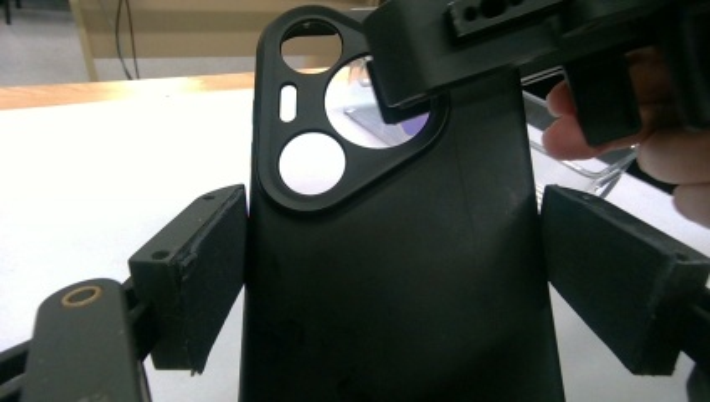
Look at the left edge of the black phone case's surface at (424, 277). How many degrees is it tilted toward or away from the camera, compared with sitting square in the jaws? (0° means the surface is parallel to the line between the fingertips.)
0 deg

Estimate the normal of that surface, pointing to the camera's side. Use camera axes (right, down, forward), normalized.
(0.01, -0.20, -0.98)

